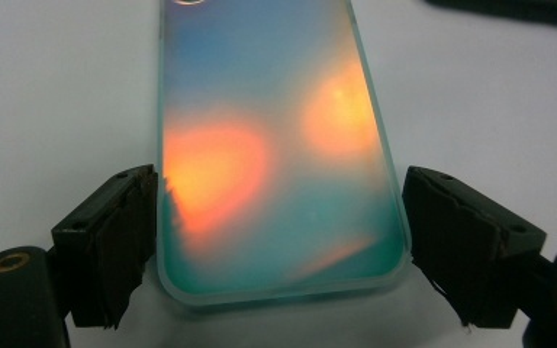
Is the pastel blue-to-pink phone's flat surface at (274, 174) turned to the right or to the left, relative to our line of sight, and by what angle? To the right by 3 deg.
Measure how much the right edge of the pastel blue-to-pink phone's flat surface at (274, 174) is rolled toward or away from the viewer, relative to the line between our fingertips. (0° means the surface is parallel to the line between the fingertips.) Toward the viewer by 1 deg.
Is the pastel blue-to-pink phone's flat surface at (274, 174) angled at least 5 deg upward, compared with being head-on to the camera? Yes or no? Yes.
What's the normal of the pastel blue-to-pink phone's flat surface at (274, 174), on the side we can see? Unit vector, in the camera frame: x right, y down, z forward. [0.06, -0.32, -0.95]
